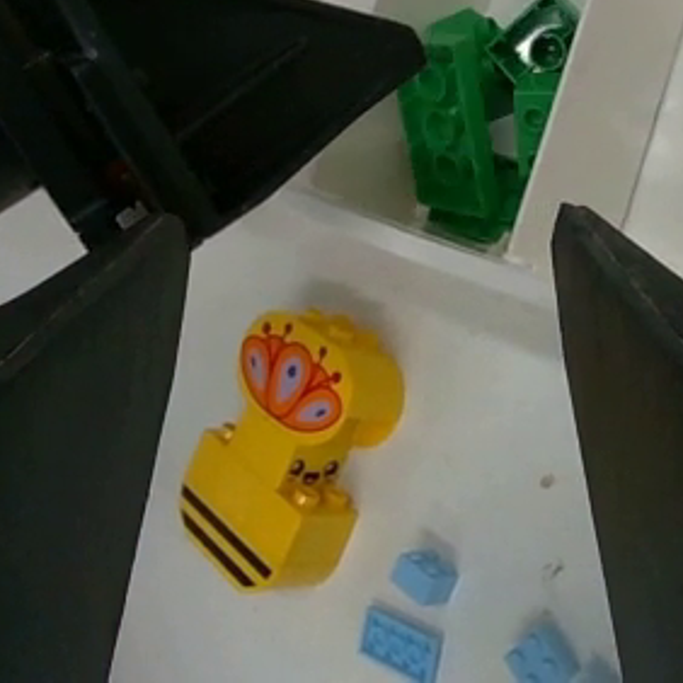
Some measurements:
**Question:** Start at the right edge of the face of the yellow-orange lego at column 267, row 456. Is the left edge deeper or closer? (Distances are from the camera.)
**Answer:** deeper

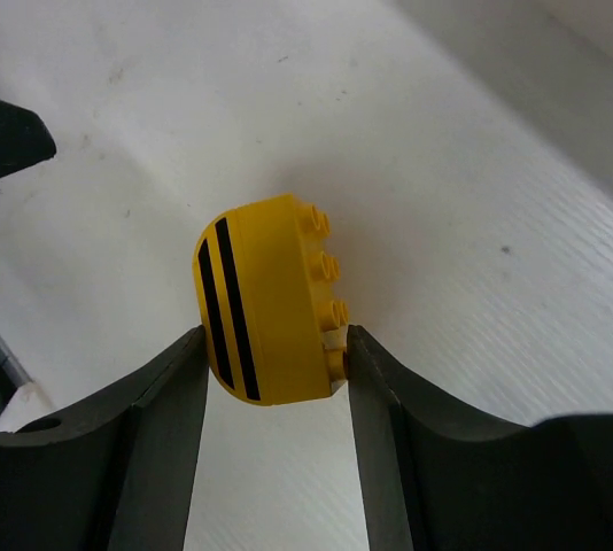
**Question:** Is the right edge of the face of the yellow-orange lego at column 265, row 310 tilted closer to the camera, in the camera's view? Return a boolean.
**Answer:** true

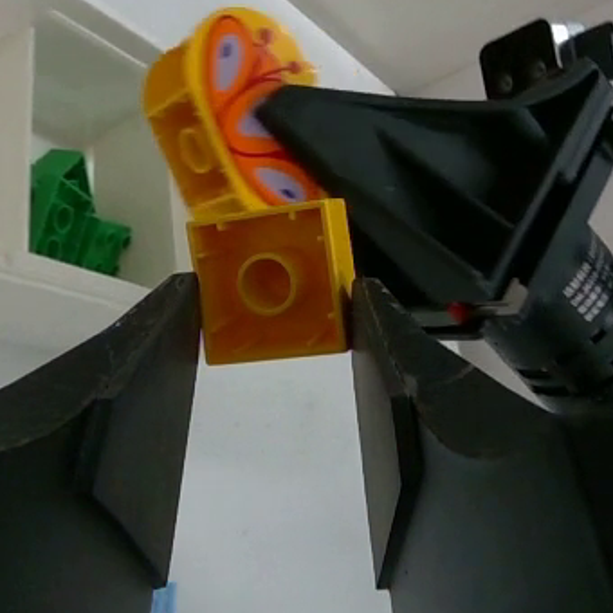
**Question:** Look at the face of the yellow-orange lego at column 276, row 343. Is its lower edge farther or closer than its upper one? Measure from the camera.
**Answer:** farther

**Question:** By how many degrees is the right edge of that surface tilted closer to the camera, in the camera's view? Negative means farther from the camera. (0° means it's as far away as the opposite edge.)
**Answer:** 12

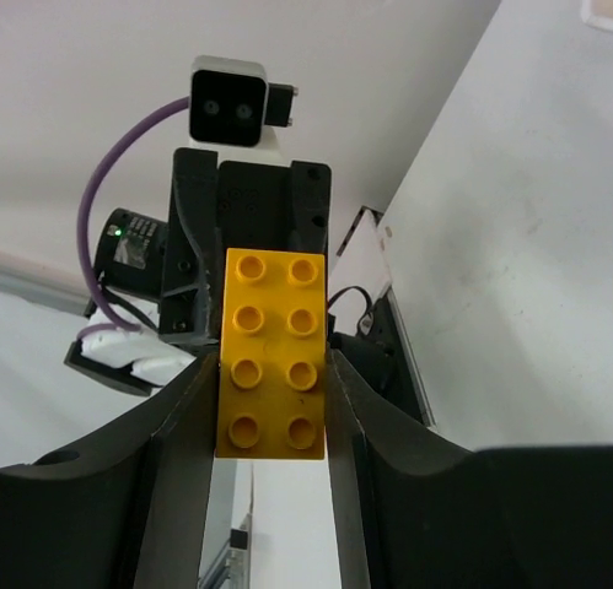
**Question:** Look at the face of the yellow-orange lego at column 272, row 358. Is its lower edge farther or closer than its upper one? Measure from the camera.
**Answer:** closer

